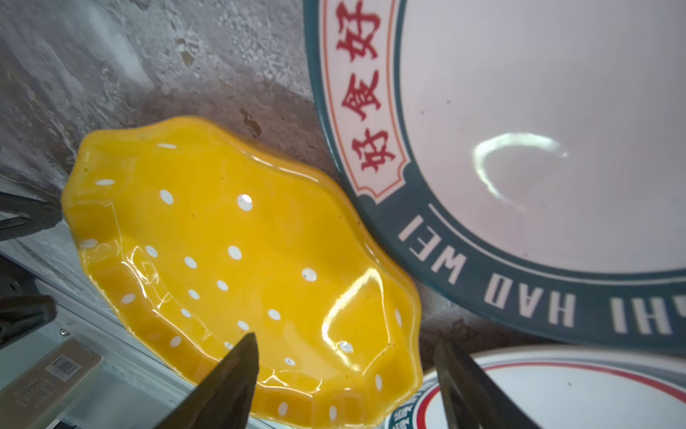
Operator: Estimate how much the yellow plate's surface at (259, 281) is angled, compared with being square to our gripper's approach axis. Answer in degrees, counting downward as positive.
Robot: 3
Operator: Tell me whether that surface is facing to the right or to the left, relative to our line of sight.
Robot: Left
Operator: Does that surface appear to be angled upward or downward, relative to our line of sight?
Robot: Down
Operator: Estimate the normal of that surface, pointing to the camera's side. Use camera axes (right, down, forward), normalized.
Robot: [-0.24, 0.49, -0.84]
